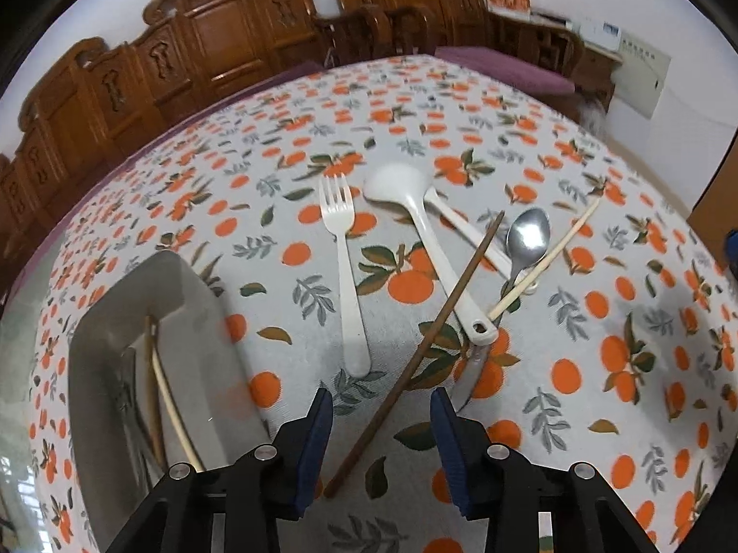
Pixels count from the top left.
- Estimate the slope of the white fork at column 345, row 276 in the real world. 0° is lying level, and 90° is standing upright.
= 0°.
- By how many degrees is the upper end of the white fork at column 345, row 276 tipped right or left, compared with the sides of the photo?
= 8° left.
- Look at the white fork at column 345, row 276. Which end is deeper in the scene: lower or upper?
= Upper.
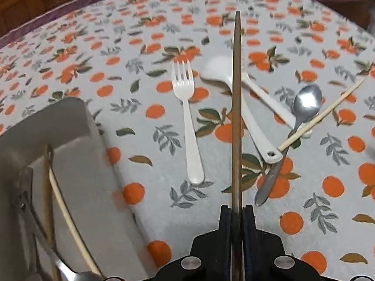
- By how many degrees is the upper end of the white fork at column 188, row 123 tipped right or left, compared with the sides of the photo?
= 8° left.
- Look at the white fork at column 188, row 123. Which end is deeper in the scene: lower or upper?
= Upper.
